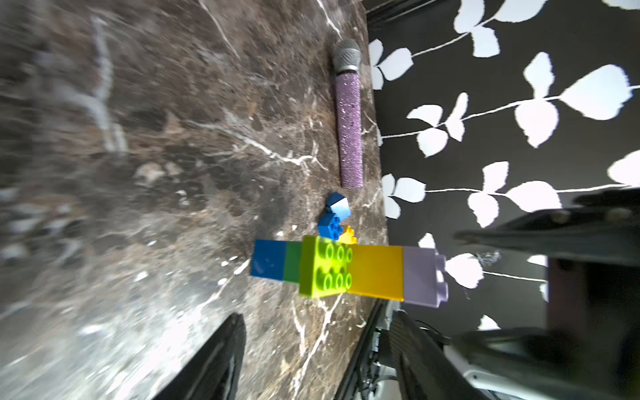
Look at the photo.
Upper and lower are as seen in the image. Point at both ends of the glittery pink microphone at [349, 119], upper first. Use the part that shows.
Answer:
[347, 39] and [351, 188]
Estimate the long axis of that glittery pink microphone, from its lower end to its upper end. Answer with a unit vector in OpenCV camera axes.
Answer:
(-0.04, -0.99, -0.11)
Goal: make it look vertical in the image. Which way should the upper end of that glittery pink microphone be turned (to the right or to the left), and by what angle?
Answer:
turn it to the right by 2°
